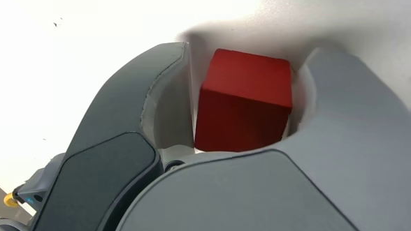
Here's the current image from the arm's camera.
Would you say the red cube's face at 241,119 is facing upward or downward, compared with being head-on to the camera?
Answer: downward
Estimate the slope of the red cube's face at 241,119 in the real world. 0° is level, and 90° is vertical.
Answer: 7 deg
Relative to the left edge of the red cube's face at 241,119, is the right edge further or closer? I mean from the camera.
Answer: closer
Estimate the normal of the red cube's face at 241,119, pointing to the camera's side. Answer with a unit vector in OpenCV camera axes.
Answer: (-0.26, 0.53, -0.80)
